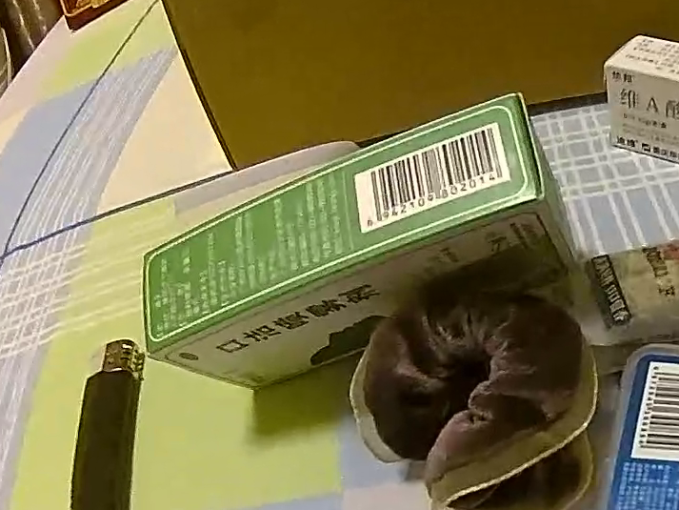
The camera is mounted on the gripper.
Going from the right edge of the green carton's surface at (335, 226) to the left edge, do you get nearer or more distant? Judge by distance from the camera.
more distant

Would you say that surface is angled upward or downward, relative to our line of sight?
up

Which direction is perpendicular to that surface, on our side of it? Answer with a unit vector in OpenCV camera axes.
[-0.45, -0.32, -0.83]

